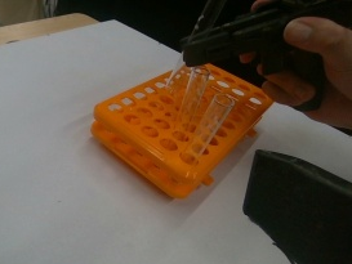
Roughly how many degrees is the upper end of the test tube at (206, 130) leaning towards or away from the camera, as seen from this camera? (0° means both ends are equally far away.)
39 deg towards the camera
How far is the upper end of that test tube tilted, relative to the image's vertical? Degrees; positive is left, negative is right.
-31
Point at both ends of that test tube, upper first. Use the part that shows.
(227, 95) and (187, 163)
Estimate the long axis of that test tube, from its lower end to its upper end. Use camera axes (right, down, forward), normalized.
[0.31, -0.69, -0.66]
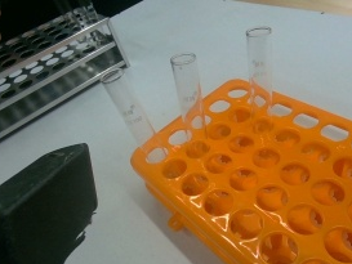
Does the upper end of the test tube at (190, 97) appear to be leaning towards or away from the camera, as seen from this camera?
Towards the camera
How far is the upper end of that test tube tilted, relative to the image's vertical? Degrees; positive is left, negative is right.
10
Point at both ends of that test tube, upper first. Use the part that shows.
(182, 53) and (197, 139)
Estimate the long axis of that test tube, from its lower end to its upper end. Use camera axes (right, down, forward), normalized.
[-0.18, -0.76, -0.63]
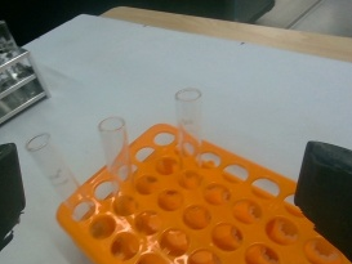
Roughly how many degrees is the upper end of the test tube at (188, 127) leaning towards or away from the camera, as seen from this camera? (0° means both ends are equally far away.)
53 deg towards the camera
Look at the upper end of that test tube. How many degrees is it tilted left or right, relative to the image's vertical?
1 deg left
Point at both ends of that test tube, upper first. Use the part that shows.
(187, 88) and (189, 165)
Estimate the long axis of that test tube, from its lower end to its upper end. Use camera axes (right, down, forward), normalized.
[-0.05, -0.61, -0.79]
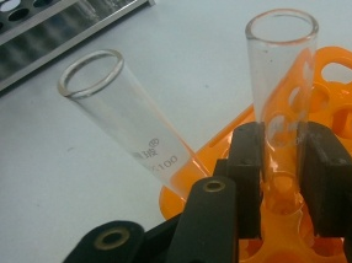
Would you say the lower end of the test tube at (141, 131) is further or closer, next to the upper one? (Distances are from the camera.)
Further
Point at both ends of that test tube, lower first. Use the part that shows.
(196, 189) and (76, 60)
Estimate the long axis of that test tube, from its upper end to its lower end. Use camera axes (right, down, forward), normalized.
[0.46, 0.62, 0.63]
